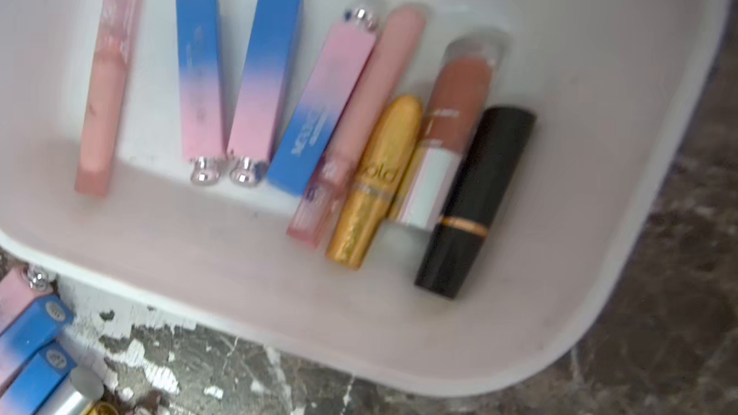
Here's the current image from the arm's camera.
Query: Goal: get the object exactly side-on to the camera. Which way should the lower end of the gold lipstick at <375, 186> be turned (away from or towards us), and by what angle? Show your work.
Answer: Ends: lower <343, 265>; upper <411, 95>
Axis, upper to lower (right, down, forward): x=-0.35, y=0.93, z=-0.06
Result: turn it away from us by 6 degrees
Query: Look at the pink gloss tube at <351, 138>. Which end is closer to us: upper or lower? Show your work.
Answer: Ends: upper <415, 5>; lower <301, 241>
Axis, lower to upper (right, down, forward): x=0.44, y=-0.89, z=0.12
Result: the lower end
